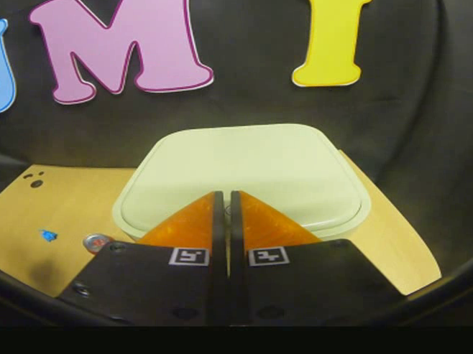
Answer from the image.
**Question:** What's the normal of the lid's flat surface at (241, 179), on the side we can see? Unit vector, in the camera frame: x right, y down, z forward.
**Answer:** (-0.06, -0.75, -0.66)

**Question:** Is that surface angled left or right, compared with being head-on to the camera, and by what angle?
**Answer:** 4 degrees left.

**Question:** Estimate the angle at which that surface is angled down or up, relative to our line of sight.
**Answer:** 48 degrees up.

